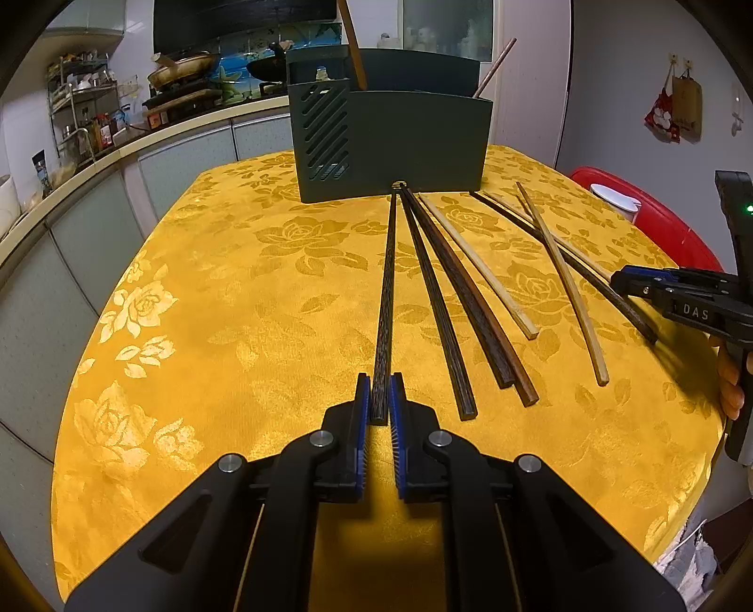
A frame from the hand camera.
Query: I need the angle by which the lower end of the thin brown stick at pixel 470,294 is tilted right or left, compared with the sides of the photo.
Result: right by 31 deg
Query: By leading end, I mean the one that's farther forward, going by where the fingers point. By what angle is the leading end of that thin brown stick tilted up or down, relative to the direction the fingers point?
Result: up by 29 deg
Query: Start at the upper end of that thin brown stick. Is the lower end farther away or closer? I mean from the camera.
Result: closer
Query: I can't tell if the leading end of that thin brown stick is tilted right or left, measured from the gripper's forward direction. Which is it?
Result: left
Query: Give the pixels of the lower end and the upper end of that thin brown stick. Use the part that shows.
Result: 530,405 and 400,188
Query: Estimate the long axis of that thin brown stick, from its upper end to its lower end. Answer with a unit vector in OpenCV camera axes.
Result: [0.17, 0.68, -0.71]
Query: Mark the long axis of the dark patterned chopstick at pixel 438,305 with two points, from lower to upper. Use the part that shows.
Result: 469,419 and 400,193
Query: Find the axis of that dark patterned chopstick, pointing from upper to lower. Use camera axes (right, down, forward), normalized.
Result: [0.06, 0.68, -0.73]
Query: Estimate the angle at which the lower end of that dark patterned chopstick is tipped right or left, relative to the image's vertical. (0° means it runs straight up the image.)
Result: right by 17 deg
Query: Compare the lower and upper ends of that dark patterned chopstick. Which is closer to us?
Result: the lower end
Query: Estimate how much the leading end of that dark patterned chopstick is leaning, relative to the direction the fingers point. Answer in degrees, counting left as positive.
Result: 3
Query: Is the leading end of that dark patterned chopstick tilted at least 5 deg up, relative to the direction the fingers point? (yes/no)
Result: yes
